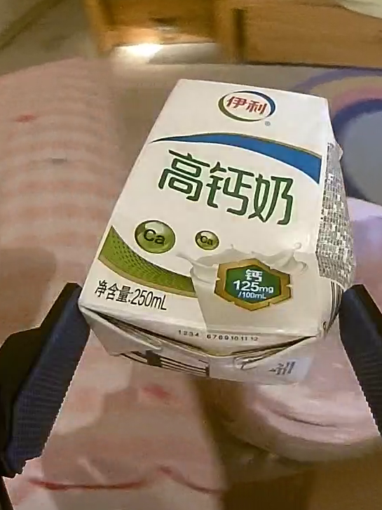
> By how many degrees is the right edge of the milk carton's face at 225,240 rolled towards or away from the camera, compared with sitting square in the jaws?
4 deg away
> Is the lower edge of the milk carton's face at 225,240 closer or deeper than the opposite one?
closer
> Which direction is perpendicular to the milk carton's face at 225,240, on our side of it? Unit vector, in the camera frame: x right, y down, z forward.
x=0.03, y=-0.53, z=-0.85
